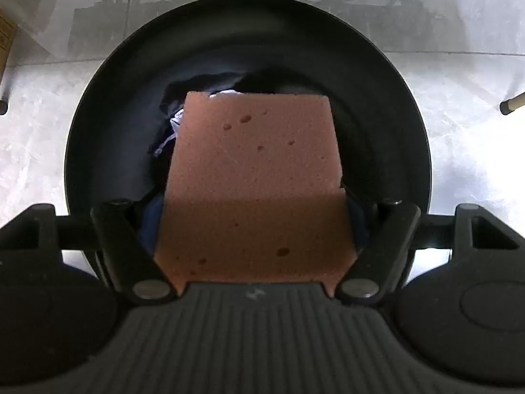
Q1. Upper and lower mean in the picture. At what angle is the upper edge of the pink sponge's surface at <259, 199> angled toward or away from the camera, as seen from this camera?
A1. 30 degrees away

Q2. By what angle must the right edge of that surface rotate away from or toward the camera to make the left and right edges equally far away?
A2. turn it 3 degrees toward the camera

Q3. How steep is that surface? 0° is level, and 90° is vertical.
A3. 30 degrees

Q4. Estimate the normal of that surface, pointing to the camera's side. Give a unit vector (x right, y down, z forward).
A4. [0.05, -0.51, -0.86]

